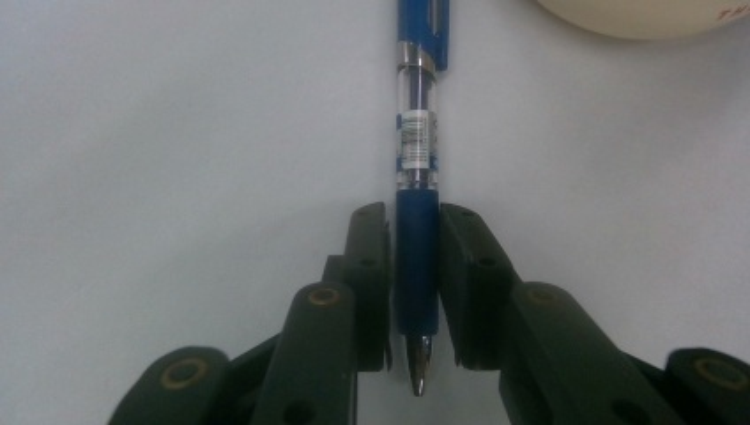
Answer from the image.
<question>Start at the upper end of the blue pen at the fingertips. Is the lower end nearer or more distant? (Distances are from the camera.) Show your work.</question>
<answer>Ends: lower 416,394; upper 418,0
Axis, upper to lower (right, down, forward): x=-0.02, y=0.99, z=-0.12
Result: nearer</answer>
